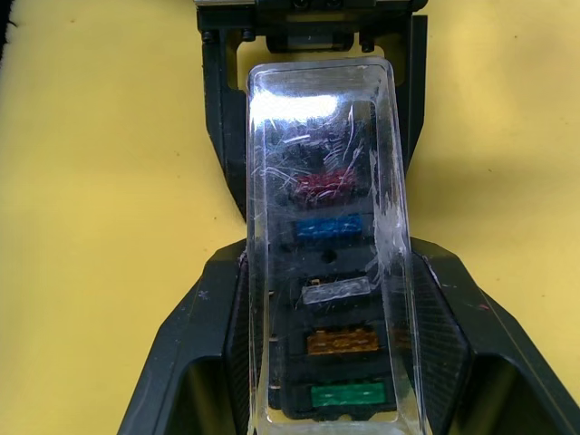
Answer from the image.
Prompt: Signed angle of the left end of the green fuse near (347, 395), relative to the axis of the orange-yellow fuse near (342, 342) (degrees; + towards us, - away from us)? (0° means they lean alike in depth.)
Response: 2

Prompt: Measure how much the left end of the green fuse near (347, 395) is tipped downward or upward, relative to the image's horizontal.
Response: 2 deg down

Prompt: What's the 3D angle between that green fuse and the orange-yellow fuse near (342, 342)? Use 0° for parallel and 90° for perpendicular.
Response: 2 deg

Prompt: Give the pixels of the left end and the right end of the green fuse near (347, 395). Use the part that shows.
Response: (311, 396) and (385, 393)

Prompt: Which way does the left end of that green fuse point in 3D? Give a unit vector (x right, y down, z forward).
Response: [-1.00, 0.07, 0.06]

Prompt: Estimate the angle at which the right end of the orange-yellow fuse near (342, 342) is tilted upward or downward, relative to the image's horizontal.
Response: 5 deg up

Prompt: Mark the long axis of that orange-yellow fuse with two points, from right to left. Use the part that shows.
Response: (378, 339) and (307, 345)

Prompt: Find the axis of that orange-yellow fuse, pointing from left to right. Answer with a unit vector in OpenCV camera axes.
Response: [0.99, -0.10, -0.08]

